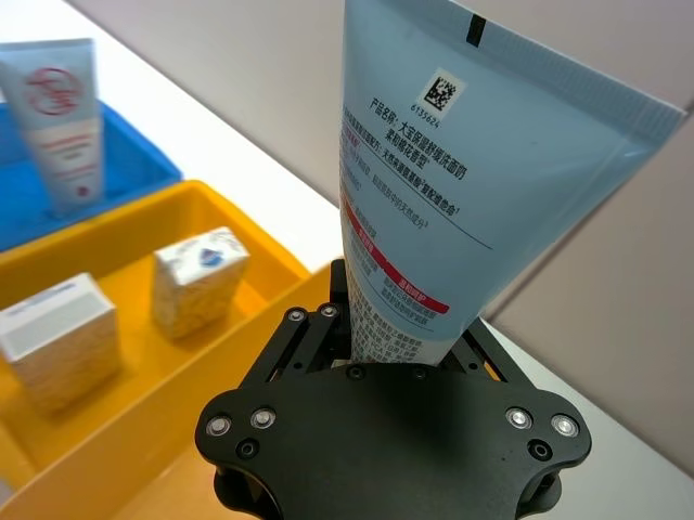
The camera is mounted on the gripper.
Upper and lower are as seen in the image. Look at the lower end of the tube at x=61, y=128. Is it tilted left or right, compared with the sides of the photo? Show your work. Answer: Ends: lower x=79, y=212; upper x=41, y=33
Result: Right.
